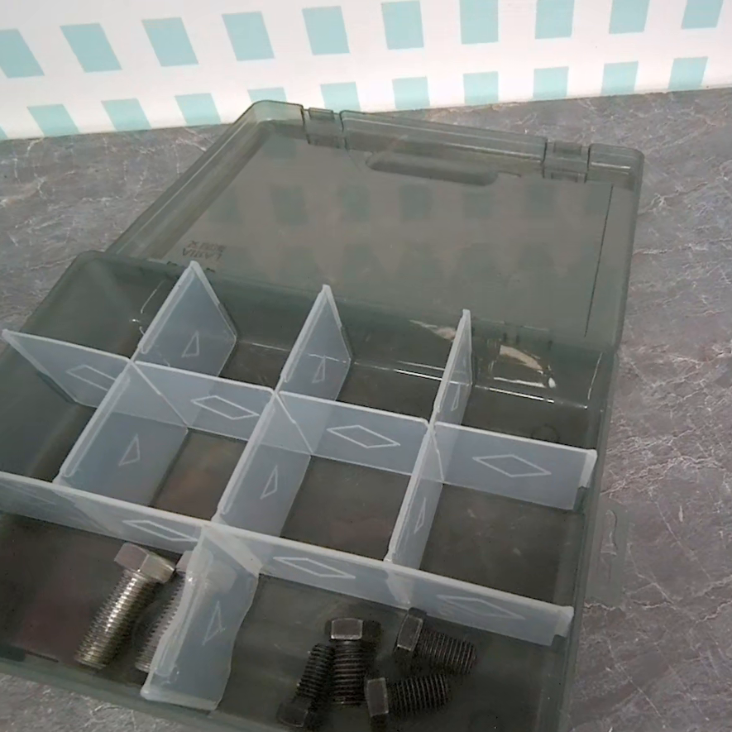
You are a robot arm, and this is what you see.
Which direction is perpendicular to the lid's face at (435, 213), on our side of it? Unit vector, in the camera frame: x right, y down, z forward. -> [-0.20, -0.61, -0.77]
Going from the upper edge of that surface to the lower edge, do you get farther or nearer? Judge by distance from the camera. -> Nearer.
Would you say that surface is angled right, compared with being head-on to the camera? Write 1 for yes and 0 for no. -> 0
